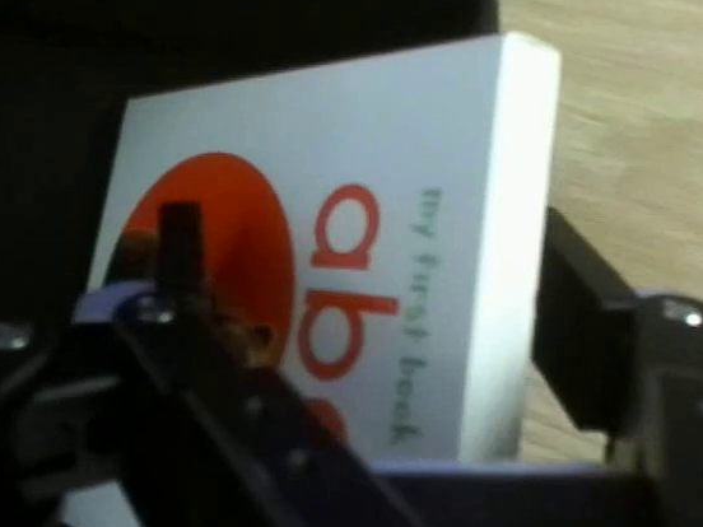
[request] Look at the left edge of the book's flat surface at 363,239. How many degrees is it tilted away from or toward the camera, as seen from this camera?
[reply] 43 degrees away
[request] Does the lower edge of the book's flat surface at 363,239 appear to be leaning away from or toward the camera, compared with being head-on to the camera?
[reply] toward
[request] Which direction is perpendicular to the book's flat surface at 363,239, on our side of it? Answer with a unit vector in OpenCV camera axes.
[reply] x=-0.67, y=-0.21, z=-0.71
